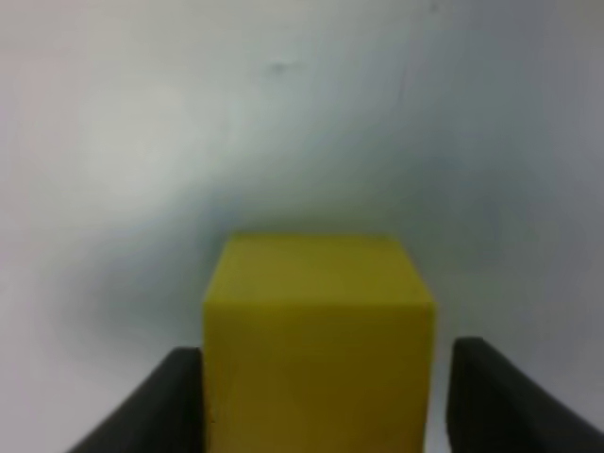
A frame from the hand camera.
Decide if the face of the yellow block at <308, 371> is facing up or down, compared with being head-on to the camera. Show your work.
Normal (right, down, forward): [0.01, 0.20, -0.98]
Result: Down
